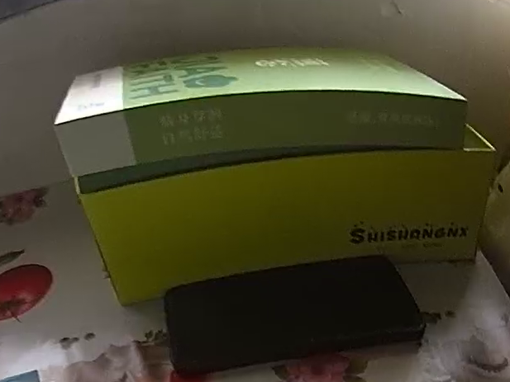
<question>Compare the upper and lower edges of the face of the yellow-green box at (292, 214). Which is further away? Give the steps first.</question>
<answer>Normal (right, down, forward): [0.20, 0.50, -0.84]
Result: lower</answer>
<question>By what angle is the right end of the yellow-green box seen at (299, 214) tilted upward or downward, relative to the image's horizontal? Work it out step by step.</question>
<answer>Ends: right (504, 205); left (95, 252)
Result: up by 7°</answer>
